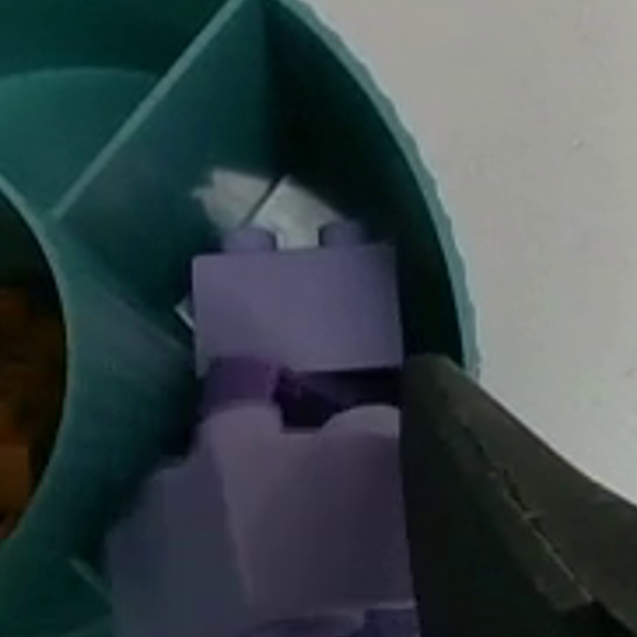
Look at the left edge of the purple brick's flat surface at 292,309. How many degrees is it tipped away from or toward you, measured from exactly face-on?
toward me by 5 degrees

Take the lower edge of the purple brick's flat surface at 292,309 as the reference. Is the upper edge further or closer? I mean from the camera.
further

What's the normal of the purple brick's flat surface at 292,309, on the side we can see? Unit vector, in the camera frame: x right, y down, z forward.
x=0.10, y=-0.18, z=-0.98

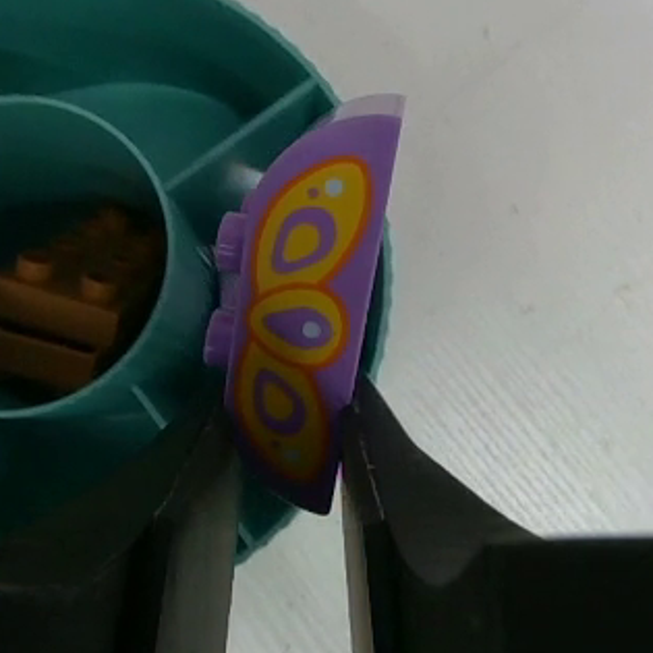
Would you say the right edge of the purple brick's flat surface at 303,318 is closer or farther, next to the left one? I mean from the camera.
closer

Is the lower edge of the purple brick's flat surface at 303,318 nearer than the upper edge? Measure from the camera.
no

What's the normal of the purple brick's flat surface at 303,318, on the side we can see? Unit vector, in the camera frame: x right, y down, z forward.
x=-0.17, y=0.28, z=-0.95

